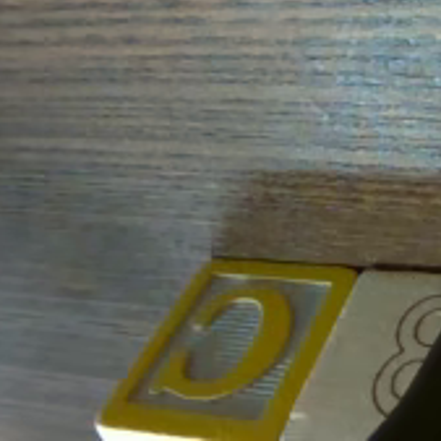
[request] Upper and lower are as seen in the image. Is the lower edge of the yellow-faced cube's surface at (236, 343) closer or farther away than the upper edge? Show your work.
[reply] Normal (right, down, forward): x=-0.40, y=-0.70, z=-0.60
Result: closer
